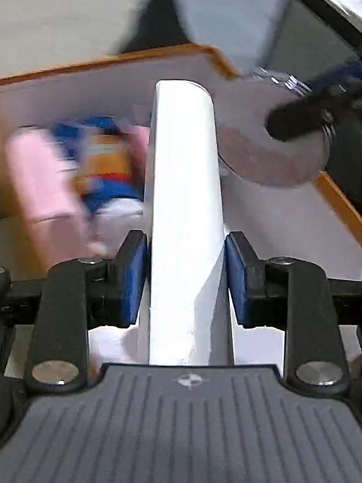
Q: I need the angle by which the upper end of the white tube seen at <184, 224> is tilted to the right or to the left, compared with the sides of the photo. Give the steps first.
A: Ends: upper <181, 80>; lower <187, 366>
Result: To the left by 1°
